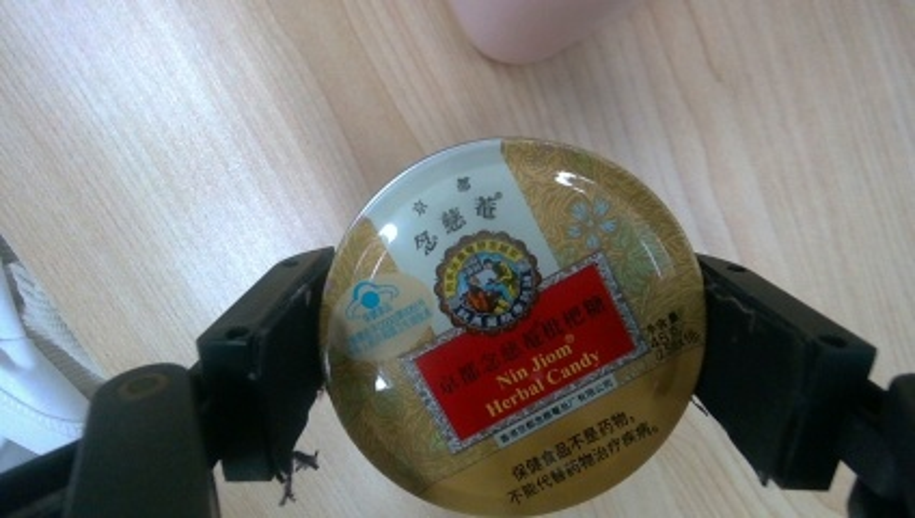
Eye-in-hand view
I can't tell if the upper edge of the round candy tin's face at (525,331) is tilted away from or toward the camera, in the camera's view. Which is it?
Toward the camera
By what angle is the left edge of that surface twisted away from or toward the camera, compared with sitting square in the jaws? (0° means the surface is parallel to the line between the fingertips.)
2 degrees toward the camera
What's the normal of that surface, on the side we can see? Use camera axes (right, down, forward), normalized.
(0.05, 0.14, -0.99)
